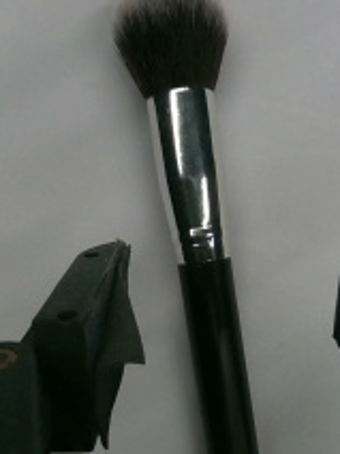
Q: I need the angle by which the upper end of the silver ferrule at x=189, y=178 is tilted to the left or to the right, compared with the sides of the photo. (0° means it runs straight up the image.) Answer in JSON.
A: {"direction": "left", "degrees": 8}
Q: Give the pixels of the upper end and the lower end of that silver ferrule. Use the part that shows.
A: x=177, y=88 and x=200, y=262
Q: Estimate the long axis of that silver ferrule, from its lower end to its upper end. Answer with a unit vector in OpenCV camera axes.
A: [-0.14, -0.99, 0.00]
